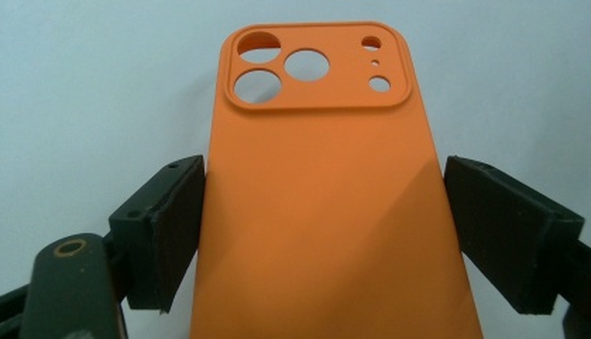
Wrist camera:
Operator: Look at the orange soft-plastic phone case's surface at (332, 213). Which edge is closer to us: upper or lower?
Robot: Lower
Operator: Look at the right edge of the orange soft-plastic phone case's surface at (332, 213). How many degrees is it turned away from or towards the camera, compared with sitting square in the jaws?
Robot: 0 degrees
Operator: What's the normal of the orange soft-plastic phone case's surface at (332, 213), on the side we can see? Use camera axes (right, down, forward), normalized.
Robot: [0.00, -0.38, -0.93]
